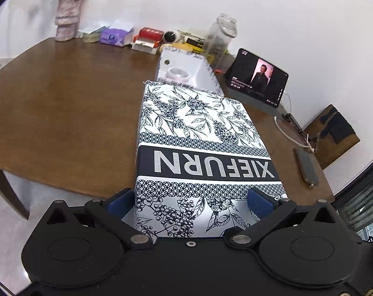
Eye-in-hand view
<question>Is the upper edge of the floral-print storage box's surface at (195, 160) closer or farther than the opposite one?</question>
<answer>farther</answer>
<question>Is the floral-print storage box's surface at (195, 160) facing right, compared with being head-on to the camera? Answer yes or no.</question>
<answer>yes</answer>
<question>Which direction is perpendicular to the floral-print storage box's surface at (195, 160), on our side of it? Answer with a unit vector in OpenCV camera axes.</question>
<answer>(0.30, -0.61, -0.73)</answer>
